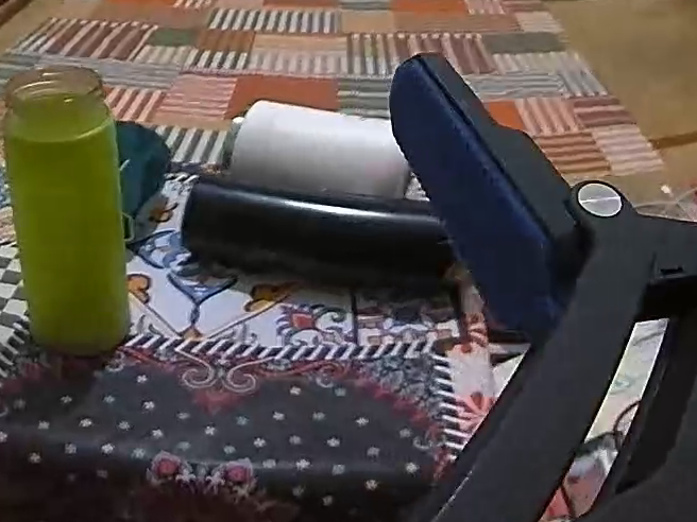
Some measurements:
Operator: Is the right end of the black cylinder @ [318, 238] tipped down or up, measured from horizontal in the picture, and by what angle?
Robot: 7° down
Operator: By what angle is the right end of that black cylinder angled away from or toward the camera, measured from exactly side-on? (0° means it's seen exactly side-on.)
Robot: 8° toward
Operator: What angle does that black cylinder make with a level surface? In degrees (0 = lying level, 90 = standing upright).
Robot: 1°
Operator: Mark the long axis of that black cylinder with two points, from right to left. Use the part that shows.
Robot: [456, 250] and [181, 216]
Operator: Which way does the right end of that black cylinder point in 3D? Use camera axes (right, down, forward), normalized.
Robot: (0.98, 0.16, -0.08)
